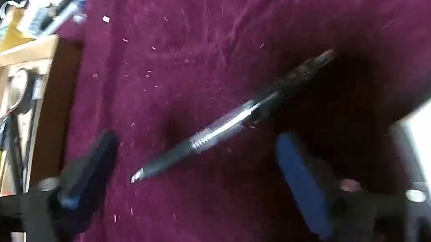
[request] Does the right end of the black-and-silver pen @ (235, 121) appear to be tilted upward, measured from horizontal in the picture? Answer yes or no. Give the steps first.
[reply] Ends: right (335, 52); left (129, 181)
Result: yes
